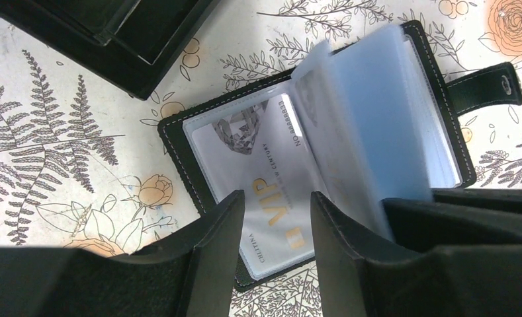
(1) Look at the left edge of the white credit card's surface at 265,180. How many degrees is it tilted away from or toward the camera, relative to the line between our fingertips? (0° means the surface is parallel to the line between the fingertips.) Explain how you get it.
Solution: Normal (right, down, forward): [-0.05, 0.11, -0.99]
Line between the fingertips: [1.00, 0.00, -0.07]
Result: toward by 1°
